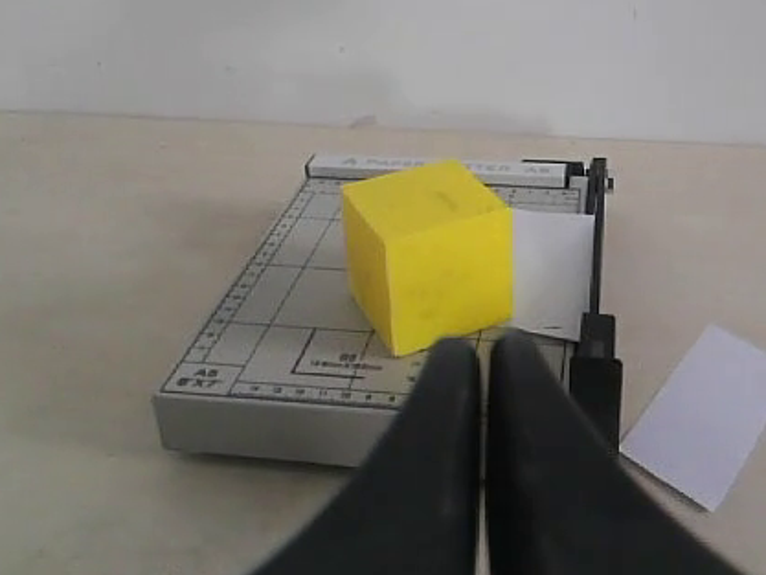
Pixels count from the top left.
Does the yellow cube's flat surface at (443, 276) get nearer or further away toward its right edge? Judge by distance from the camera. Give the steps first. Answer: Normal (right, down, forward): (0.36, 0.50, -0.79)
Result: further away
